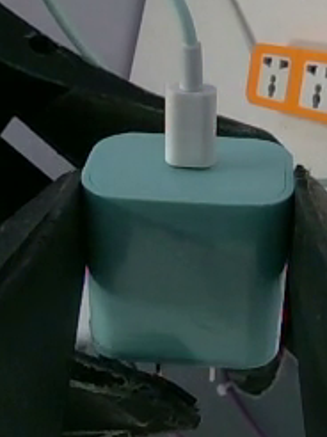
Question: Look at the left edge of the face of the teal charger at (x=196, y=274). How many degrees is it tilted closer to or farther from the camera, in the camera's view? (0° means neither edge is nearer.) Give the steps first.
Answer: Normal (right, down, forward): [-0.13, 0.54, -0.83]
Result: 6 degrees farther

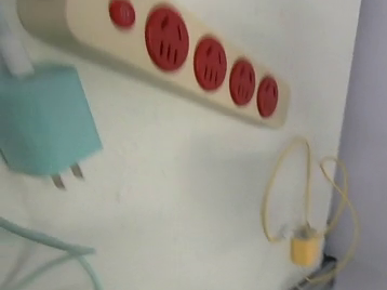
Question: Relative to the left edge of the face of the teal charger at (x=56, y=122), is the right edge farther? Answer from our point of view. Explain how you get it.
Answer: Normal (right, down, forward): [0.77, 0.10, -0.63]
Result: yes

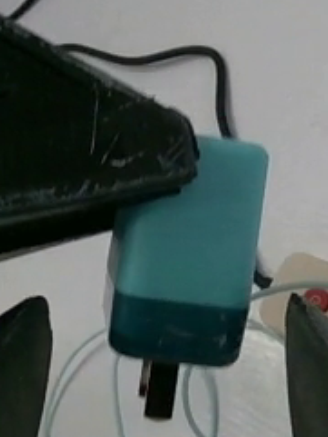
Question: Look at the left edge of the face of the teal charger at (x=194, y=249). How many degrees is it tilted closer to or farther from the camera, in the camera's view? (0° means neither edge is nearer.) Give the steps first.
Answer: Normal (right, down, forward): [0.05, 0.04, -1.00]
Result: 5 degrees closer

